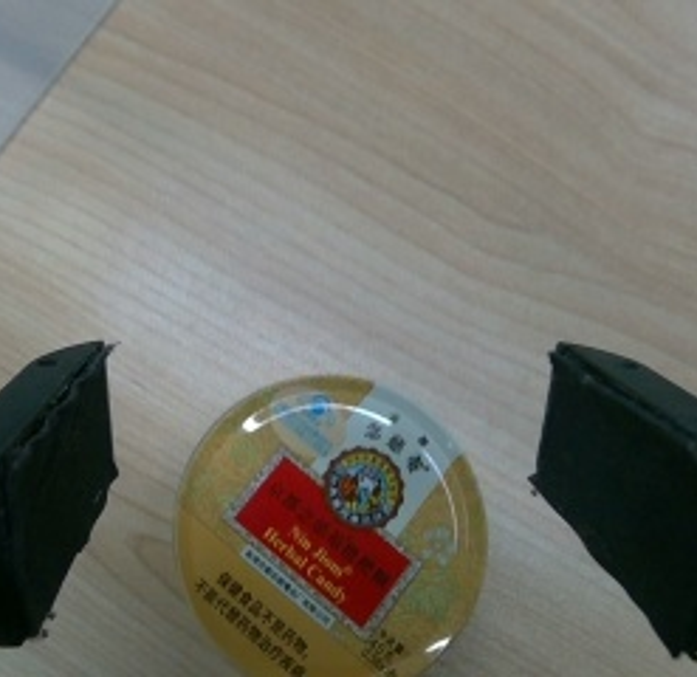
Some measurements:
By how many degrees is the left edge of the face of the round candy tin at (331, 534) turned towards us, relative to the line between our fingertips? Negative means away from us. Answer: 1
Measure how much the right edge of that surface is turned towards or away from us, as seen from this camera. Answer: Away from us by 7°
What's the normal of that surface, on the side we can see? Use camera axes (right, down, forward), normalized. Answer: (0.15, -0.29, -0.95)
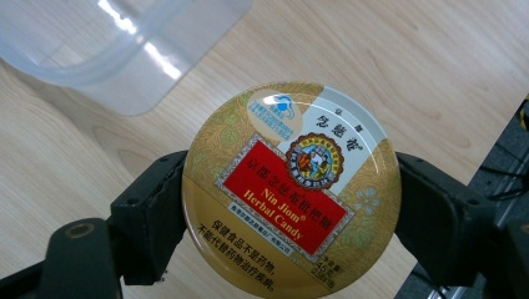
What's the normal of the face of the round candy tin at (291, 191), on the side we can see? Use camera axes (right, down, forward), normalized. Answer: (0.01, -0.01, -1.00)
